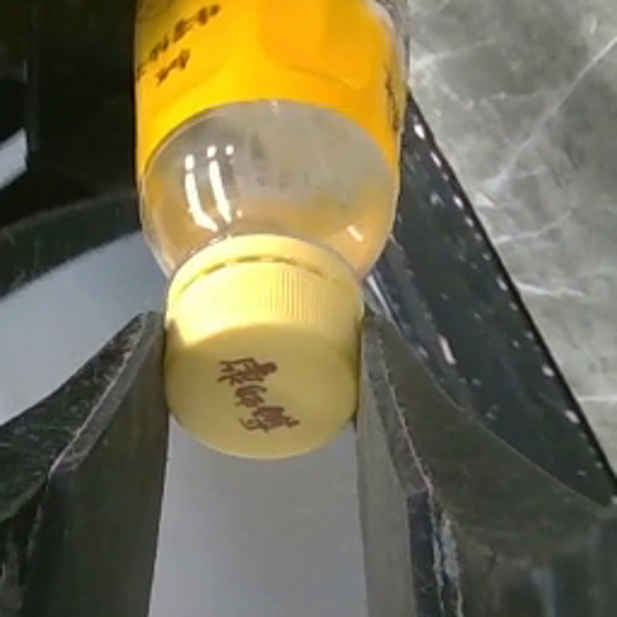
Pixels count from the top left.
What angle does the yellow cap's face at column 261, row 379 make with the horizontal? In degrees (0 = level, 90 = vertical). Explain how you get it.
Normal (right, down, forward): x=0.00, y=0.60, z=-0.80
Up: x=-0.70, y=0.13, z=-0.71
Result: 50 deg
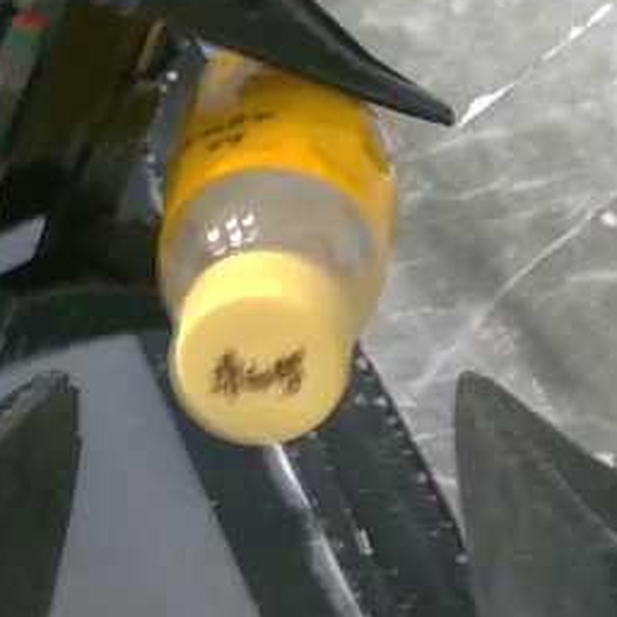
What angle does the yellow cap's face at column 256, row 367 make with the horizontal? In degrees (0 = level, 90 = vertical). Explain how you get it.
Normal (right, down, forward): x=-0.06, y=0.29, z=-0.95
Up: x=-0.51, y=-0.13, z=-0.85
Result: 36 deg
